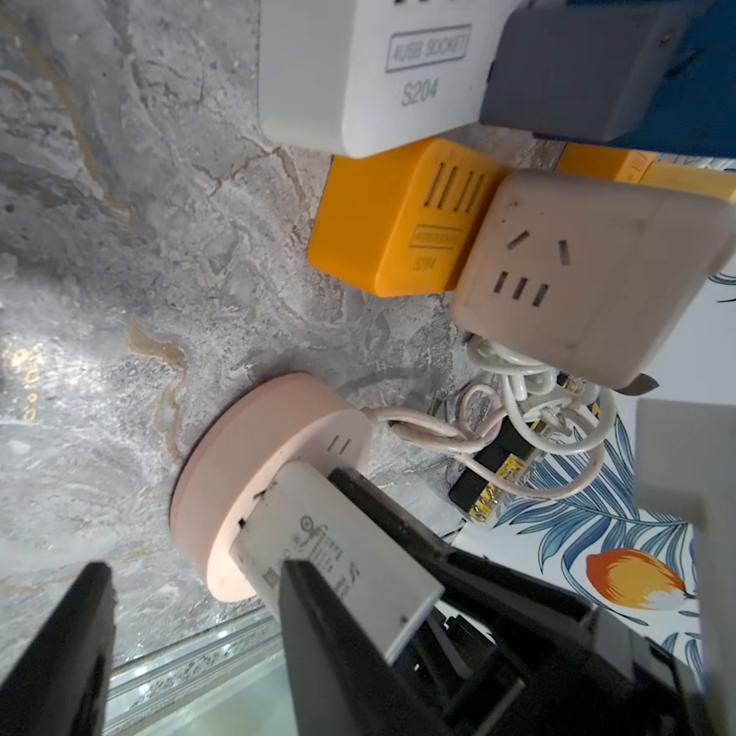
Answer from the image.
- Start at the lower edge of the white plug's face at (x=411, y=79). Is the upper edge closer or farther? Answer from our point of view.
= Closer.
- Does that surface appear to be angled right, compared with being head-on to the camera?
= Yes.
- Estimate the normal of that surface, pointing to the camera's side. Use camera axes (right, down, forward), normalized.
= (0.76, 0.49, -0.43)
